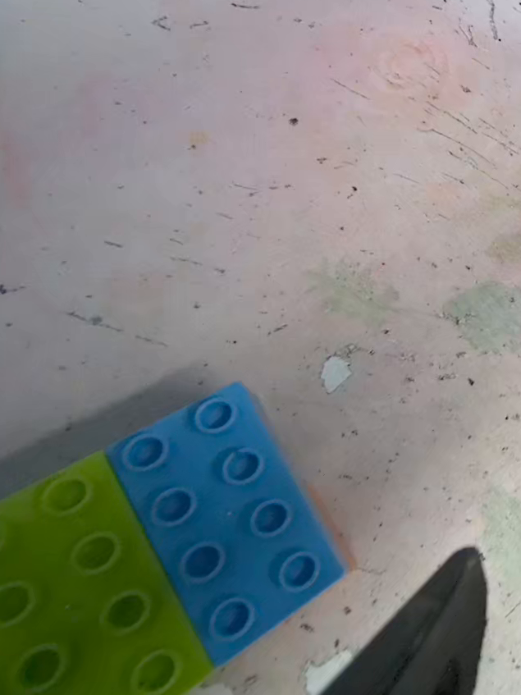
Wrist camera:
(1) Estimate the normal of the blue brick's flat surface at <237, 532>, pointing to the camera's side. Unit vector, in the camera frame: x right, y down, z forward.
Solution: (-0.21, -0.25, -0.95)
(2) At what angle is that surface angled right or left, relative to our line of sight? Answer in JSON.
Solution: {"direction": "left", "degrees": 13}
